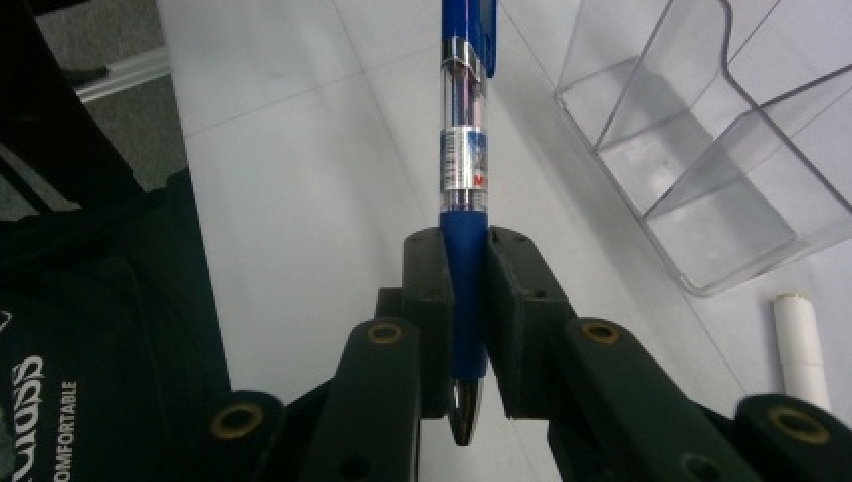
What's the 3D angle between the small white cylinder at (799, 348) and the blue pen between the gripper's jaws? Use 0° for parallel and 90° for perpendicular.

23 degrees

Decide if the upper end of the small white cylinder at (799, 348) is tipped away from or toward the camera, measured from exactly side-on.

Away

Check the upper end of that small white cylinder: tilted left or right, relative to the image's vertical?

Left

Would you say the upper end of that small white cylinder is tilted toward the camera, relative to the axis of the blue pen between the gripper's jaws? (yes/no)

No

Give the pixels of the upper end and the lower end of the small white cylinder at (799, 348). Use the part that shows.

(791, 294) and (808, 406)

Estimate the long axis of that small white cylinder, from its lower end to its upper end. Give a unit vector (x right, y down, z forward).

x=0.13, y=-0.94, z=0.32

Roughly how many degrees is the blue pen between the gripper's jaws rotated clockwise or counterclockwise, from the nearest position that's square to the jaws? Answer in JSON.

{"direction": "counterclockwise", "degrees": 1}

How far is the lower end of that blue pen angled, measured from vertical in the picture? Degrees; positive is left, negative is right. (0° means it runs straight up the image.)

0

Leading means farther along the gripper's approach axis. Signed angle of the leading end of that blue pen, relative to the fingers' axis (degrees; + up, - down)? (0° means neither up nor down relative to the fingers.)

75

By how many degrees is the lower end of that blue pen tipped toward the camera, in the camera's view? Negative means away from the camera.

-1

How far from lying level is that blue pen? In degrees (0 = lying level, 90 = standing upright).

23 degrees

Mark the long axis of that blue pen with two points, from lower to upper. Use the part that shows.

(467, 445) and (464, 0)

